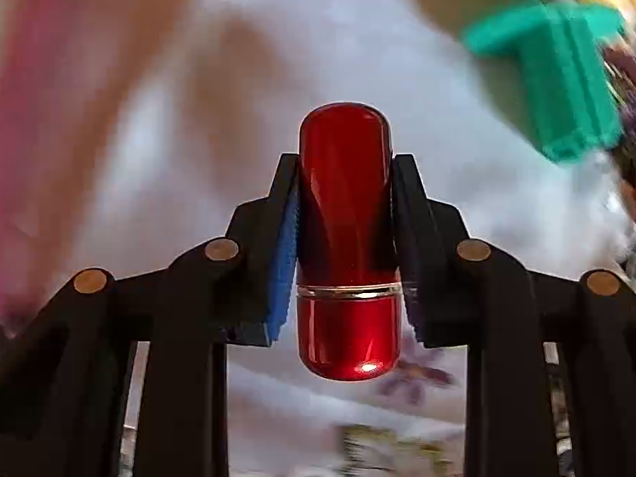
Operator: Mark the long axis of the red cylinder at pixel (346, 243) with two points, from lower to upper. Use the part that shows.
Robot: (348, 380) and (343, 103)
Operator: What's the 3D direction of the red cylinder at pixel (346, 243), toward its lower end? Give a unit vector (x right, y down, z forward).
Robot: x=0.00, y=1.00, z=-0.03
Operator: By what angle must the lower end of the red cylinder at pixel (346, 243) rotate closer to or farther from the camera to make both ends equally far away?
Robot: turn it 1 degree farther from the camera
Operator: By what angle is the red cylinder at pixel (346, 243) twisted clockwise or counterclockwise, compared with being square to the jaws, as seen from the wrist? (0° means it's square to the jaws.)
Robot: 1 degree counterclockwise
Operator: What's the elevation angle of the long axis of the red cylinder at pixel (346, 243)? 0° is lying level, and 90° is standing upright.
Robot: 2 degrees
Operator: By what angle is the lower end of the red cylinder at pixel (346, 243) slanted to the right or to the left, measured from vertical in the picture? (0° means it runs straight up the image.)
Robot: 1 degree to the right
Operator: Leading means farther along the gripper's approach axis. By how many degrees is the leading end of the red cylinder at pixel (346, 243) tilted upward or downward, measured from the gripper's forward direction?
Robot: 49 degrees upward
